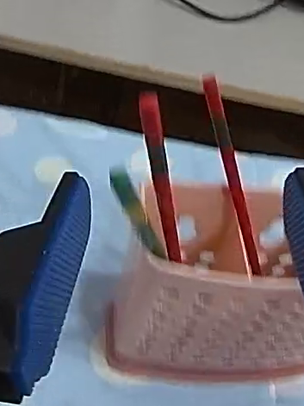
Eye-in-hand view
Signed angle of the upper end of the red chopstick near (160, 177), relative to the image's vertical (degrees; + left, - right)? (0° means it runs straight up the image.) 10
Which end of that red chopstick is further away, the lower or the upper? lower
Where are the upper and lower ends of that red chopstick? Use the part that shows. (146, 91) and (176, 263)
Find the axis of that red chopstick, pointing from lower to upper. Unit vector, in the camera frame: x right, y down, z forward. [-0.13, -0.65, -0.75]
